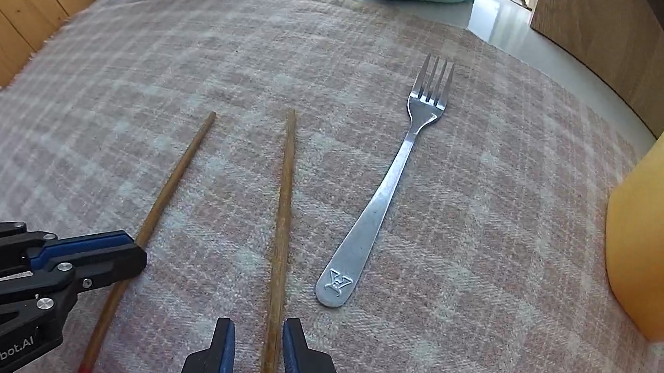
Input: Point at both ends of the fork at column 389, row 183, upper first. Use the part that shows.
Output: column 443, row 58 and column 323, row 306
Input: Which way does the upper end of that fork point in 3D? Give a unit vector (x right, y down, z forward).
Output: [0.46, -0.77, 0.44]
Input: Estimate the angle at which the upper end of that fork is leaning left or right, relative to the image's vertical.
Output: Right by 26 deg
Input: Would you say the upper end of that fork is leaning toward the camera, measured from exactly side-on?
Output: No
